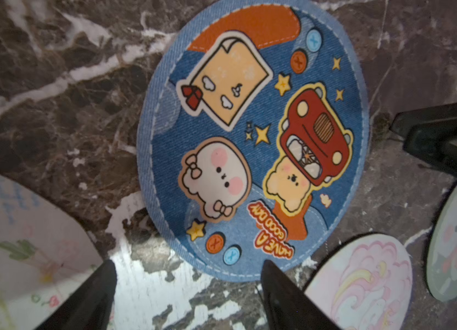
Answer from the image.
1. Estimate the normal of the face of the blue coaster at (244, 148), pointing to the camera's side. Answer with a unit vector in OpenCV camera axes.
(0.48, 0.15, -0.87)
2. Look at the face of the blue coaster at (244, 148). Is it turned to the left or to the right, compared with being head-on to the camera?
right
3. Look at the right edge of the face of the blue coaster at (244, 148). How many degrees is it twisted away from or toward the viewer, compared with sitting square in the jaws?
away by 17°
